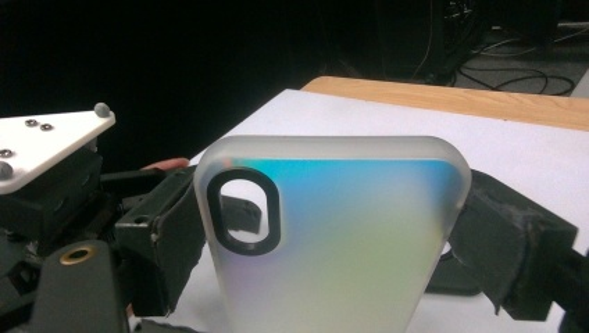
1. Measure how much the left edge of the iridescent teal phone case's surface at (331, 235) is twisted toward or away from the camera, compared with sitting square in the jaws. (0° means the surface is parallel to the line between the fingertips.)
0 deg
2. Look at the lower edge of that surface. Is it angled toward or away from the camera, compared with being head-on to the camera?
Away
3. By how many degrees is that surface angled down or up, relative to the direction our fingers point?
12 deg down
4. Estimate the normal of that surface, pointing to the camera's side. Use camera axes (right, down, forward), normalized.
[0.00, 0.50, -0.87]
